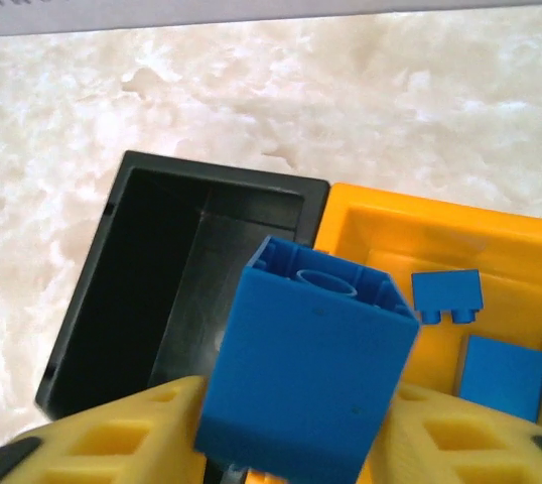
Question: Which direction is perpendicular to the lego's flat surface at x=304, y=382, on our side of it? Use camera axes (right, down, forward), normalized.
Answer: x=-0.15, y=0.22, z=-0.96

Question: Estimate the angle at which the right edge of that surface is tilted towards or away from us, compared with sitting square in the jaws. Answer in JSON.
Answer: {"direction": "towards", "degrees": 7}

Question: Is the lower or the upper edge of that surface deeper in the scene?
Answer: lower

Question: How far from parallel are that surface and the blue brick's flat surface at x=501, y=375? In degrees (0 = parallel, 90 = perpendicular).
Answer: 29°

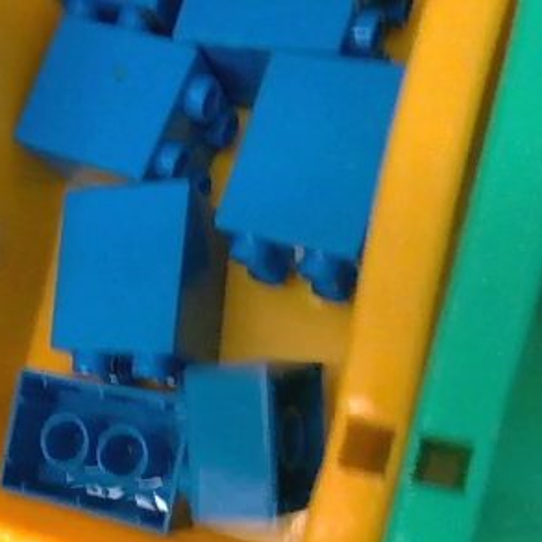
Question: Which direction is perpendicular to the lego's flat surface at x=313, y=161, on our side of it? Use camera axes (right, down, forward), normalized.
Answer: x=-0.26, y=-0.26, z=-0.93

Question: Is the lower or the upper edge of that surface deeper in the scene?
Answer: upper

